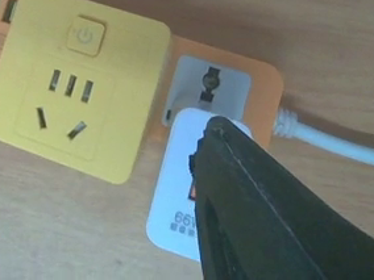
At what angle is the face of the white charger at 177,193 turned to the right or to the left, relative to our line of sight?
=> 1° to the right.
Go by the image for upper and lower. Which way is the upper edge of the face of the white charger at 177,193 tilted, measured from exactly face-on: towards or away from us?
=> Towards us.
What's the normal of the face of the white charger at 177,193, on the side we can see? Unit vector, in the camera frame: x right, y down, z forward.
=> (0.04, 0.15, -0.99)
